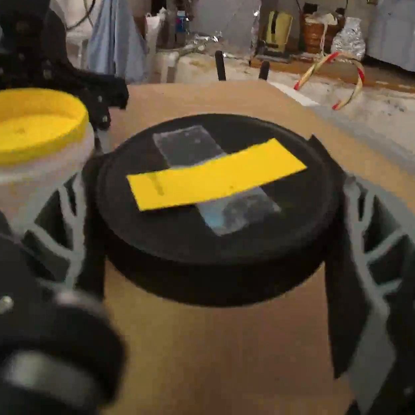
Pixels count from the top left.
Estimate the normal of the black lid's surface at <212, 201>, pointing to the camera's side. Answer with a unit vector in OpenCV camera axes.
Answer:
(-0.04, -0.68, -0.73)
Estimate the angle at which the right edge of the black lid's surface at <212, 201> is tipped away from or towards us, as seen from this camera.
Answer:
towards us by 3 degrees
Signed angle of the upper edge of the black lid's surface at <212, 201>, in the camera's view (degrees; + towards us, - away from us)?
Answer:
-44
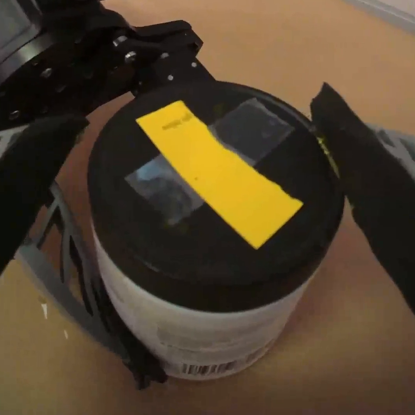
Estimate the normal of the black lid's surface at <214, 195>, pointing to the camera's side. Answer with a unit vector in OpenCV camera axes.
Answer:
(0.09, -0.46, -0.88)
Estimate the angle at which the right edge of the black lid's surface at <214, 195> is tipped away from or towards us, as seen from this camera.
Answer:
away from us by 7 degrees
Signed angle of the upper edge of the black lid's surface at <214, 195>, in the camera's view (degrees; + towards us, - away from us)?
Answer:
-29
